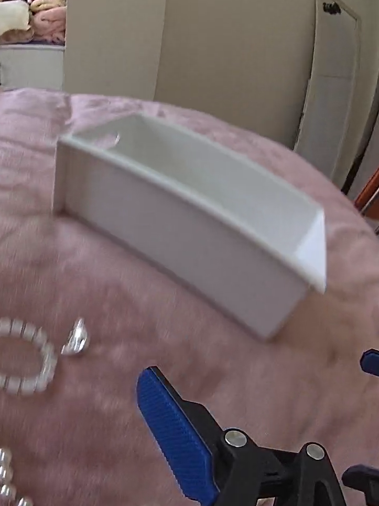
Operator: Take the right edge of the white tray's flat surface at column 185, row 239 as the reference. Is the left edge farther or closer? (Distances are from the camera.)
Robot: farther
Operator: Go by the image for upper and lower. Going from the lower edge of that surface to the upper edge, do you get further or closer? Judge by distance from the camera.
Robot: closer
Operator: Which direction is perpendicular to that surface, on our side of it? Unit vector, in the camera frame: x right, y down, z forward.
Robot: (-0.41, 0.56, -0.72)
